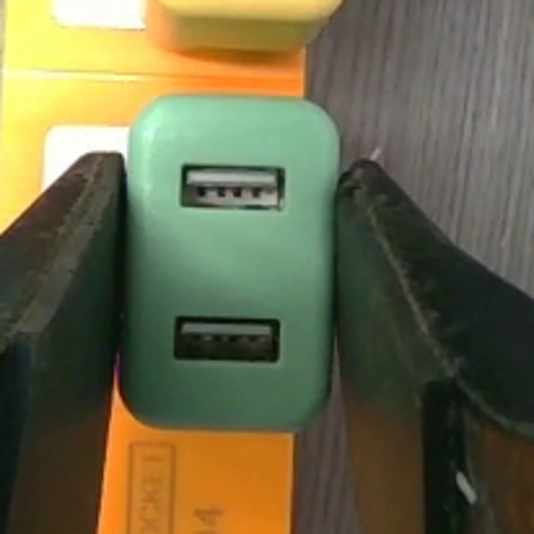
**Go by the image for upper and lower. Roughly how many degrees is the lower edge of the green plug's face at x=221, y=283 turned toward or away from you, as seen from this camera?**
10 degrees away from me.

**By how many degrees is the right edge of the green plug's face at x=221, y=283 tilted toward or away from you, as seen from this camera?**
2 degrees away from me.

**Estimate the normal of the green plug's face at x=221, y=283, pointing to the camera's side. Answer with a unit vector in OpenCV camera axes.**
(0.07, 0.15, -0.99)

